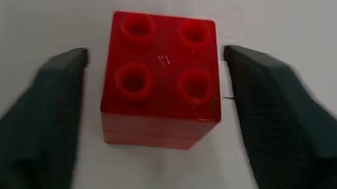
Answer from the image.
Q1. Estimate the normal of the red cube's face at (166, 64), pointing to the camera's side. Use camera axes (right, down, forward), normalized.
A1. [0.13, -0.25, -0.96]

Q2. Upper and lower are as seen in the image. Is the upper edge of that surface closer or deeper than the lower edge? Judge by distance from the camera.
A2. Deeper

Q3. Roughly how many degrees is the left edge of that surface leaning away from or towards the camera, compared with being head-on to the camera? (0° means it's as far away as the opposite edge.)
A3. 8° towards

